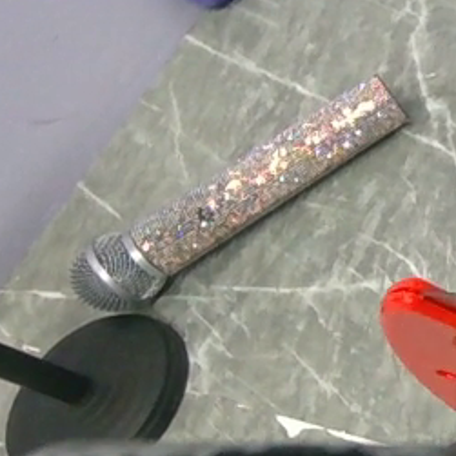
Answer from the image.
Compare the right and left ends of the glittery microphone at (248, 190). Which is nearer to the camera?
the right end
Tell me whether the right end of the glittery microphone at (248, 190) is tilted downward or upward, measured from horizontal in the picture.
upward
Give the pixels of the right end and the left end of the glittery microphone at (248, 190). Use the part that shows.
(391, 95) and (82, 300)
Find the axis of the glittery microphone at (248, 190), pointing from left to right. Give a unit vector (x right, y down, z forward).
(0.78, -0.60, -0.19)
